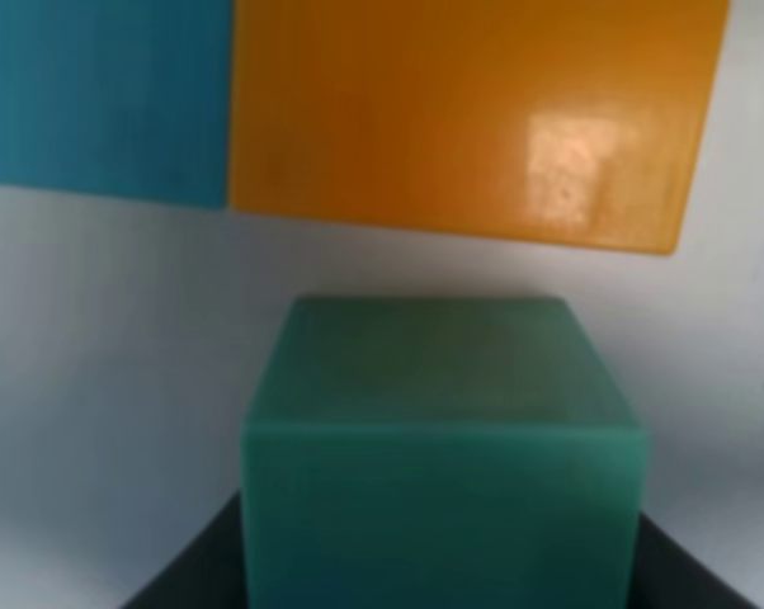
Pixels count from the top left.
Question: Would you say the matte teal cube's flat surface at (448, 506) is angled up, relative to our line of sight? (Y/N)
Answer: N

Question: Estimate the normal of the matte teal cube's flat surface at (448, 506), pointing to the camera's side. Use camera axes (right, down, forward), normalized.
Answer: [0.00, 0.35, -0.94]

